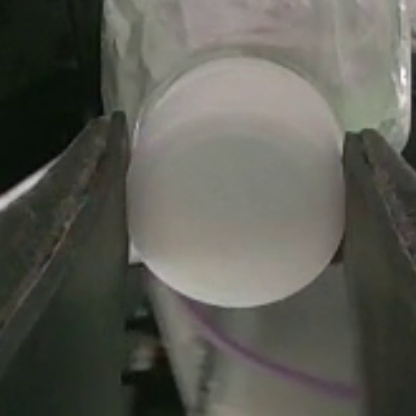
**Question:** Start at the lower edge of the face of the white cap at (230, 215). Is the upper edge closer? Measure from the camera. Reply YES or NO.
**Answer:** YES

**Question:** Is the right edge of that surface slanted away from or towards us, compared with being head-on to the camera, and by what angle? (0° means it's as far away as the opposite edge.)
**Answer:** 0 degrees

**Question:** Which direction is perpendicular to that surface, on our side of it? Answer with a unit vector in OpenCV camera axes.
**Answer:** (-0.02, 0.52, -0.85)

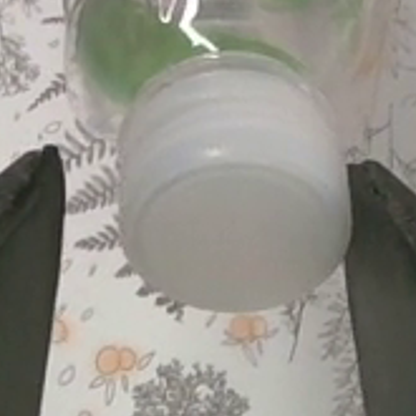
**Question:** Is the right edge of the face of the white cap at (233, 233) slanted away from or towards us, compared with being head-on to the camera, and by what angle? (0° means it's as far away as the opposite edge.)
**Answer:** 3 degrees away from us

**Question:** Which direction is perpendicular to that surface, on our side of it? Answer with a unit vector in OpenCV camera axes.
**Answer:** (0.02, 0.67, -0.74)

